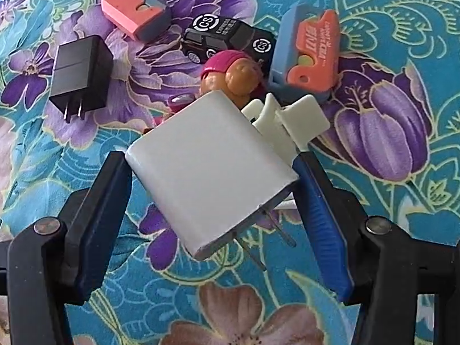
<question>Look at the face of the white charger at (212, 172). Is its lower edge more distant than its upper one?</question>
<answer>no</answer>
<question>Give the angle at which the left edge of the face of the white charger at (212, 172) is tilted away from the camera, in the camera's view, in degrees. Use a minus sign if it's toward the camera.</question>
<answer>5</answer>
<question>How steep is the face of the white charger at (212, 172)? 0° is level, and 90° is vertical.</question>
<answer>10 degrees</answer>
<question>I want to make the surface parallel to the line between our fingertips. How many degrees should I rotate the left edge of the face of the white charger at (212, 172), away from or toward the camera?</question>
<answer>turn it toward the camera by 5 degrees</answer>
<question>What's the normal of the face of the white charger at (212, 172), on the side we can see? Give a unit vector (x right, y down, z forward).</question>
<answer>(-0.03, -0.32, -0.95)</answer>
